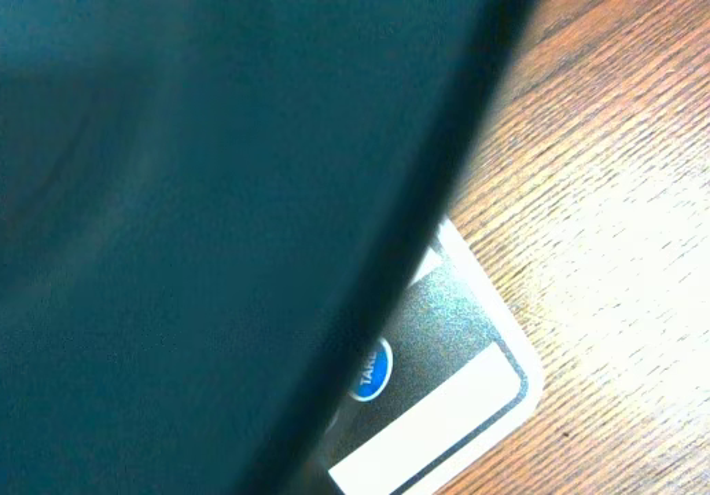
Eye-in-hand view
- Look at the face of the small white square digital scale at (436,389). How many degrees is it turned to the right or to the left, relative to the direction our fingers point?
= right by 8 degrees
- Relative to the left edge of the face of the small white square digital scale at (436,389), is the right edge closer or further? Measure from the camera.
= further
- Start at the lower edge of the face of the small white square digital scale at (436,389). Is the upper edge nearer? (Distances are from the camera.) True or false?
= true
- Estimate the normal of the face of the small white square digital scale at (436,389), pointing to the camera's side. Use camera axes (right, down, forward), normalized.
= x=0.31, y=0.12, z=-0.94
